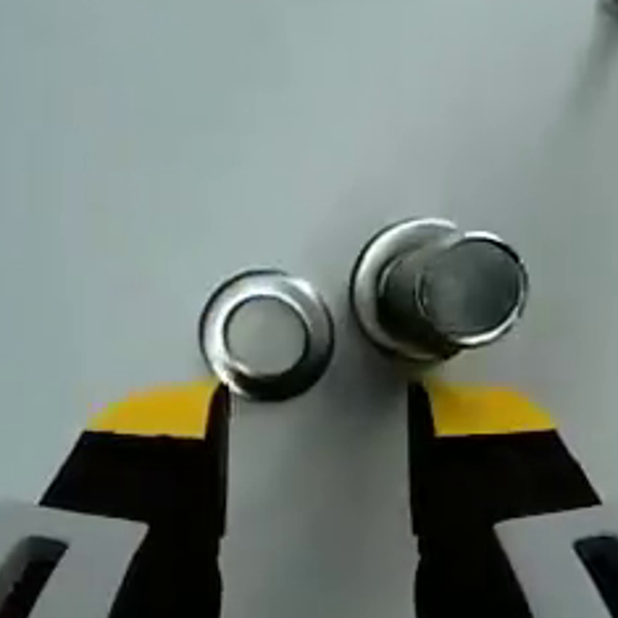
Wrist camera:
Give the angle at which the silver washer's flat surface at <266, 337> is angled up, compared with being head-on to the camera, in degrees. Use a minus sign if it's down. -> -4
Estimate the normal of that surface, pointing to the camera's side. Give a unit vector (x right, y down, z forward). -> [-0.07, 0.02, -1.00]
